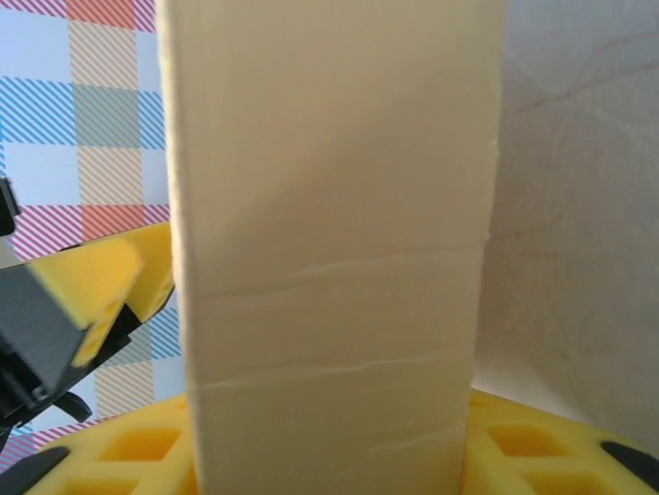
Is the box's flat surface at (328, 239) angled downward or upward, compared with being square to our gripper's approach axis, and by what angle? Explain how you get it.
Normal (right, down, forward): (0.16, 0.16, -0.97)
Fingers: (-0.01, -0.44, 0.90)
Result: 17 degrees upward
